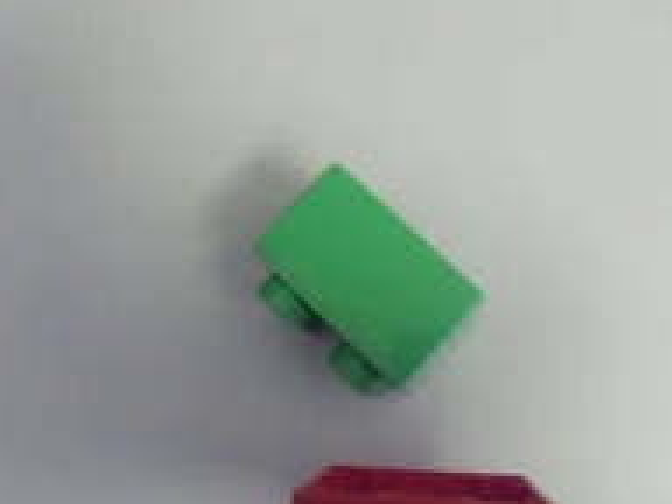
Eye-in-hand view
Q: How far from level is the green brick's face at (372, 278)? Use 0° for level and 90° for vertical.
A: 1°
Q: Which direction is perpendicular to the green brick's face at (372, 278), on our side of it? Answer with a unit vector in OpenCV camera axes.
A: [-0.15, -0.21, -0.97]
